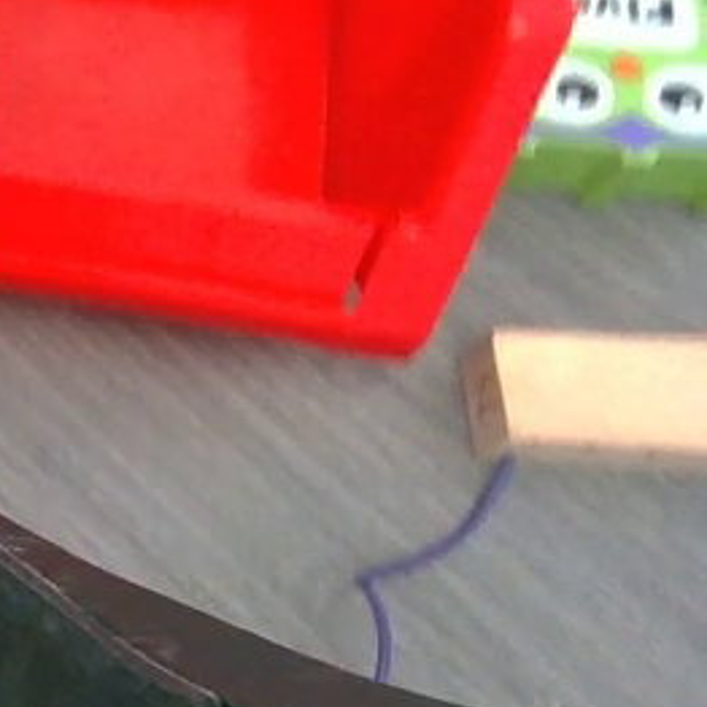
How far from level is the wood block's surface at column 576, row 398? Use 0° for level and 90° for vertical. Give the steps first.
Normal (right, down, forward): (0.35, -0.40, -0.85)
Up: (0.35, -0.42, -0.84)
Result: 1 degree.

